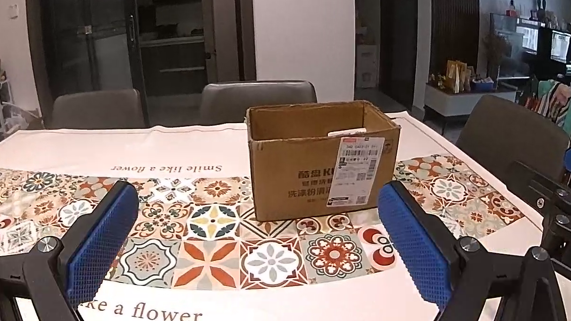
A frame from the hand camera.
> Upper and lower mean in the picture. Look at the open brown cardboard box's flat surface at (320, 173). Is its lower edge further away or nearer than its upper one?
further away
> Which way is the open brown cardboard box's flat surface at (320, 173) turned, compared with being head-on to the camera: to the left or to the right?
right
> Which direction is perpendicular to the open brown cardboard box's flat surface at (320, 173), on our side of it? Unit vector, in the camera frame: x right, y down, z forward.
(0.14, 0.50, -0.85)
